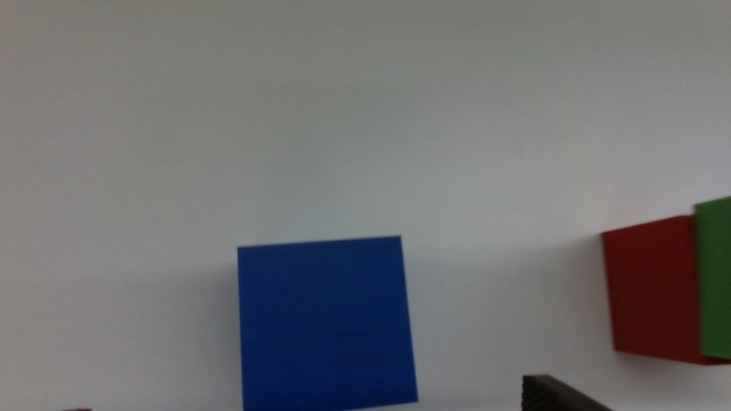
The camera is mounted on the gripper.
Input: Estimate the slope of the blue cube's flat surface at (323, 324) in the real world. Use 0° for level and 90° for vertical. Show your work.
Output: Normal (right, down, forward): x=0.06, y=-0.08, z=-1.00
Up: x=0.02, y=-0.10, z=-1.00
Result: 3°
